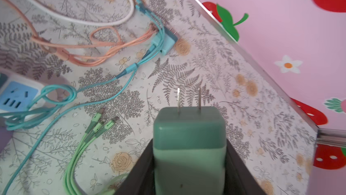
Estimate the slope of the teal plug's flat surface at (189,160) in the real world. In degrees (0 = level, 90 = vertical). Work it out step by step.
Normal (right, down, forward): [-0.08, 0.24, -0.97]
Up: [0.24, -0.09, -0.97]
Result: 26°
